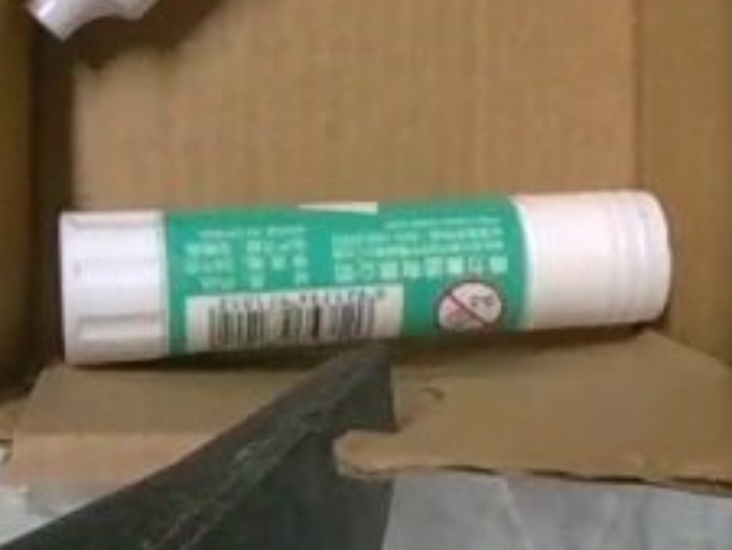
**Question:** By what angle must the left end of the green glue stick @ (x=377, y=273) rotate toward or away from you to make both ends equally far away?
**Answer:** turn it 15 deg away from me

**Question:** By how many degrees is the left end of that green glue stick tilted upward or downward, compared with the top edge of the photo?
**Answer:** 4 deg down

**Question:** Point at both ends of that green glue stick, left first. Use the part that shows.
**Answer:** (x=63, y=296) and (x=667, y=252)

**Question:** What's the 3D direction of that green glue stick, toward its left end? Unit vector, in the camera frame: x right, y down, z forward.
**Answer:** (-0.97, 0.07, -0.23)

